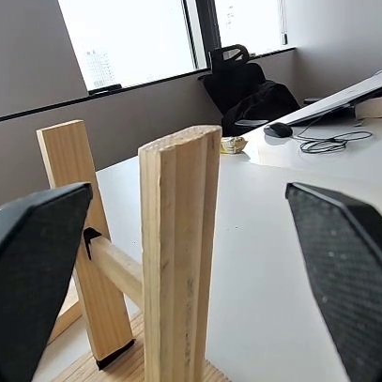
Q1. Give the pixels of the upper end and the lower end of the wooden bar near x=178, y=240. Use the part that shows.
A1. x=181, y=125 and x=173, y=381

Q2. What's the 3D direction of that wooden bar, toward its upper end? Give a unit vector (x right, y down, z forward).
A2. (0.04, -0.91, -0.42)

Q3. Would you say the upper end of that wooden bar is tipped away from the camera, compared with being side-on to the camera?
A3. no

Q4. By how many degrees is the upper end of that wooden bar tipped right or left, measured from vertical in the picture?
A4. right by 2°

